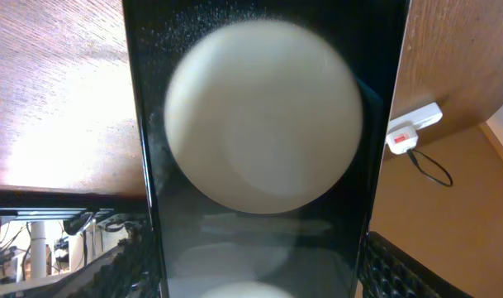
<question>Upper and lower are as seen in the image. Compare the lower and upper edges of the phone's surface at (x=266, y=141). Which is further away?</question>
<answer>lower</answer>
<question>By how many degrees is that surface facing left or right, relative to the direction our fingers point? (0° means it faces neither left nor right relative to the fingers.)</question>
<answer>1 degree right</answer>
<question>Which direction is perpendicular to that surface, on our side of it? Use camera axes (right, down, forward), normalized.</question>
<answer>(-0.03, 0.32, -0.95)</answer>
